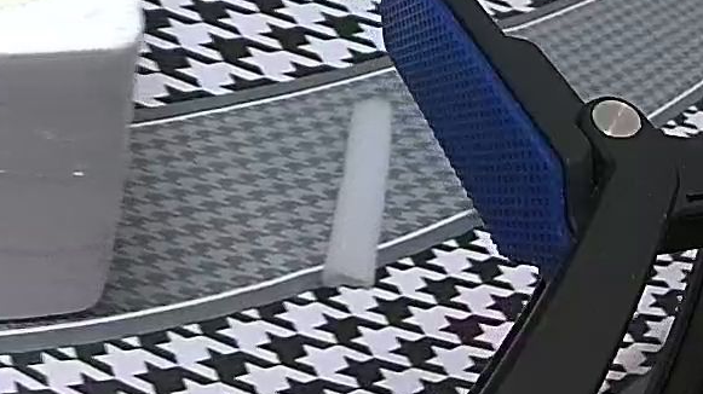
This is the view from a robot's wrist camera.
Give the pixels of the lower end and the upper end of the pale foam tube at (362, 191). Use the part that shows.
(344, 285) and (376, 96)
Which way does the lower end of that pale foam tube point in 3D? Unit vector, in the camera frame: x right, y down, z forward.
(-0.10, 0.79, -0.60)
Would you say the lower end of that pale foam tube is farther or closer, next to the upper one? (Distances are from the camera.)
Closer.
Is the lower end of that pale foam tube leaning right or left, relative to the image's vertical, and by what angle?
9° left.
